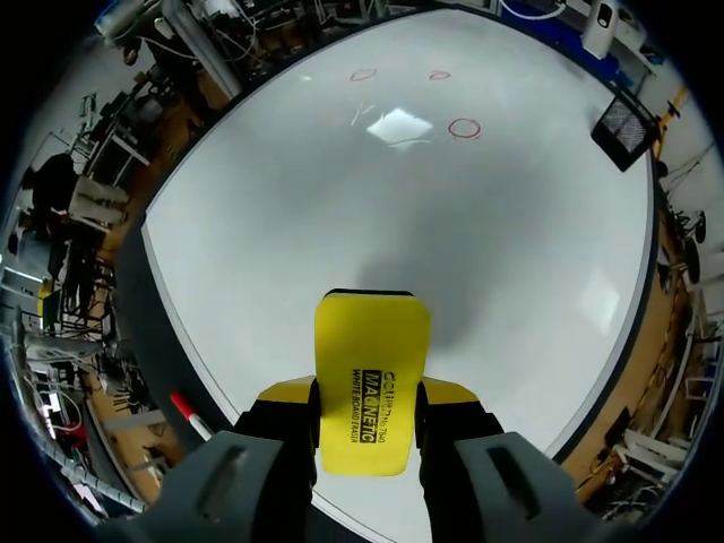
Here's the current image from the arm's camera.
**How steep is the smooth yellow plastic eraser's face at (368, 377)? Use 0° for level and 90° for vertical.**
12 deg.

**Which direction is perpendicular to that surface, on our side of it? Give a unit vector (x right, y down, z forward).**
[-0.02, -0.08, -1.00]

